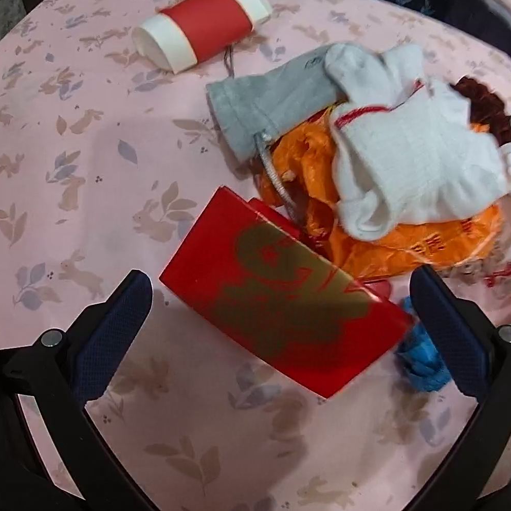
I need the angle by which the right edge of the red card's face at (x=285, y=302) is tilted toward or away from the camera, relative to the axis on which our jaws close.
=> 14 degrees toward
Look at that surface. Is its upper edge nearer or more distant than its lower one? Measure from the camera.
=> nearer
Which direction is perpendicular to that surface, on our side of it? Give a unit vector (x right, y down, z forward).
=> x=-0.30, y=0.30, z=-0.91
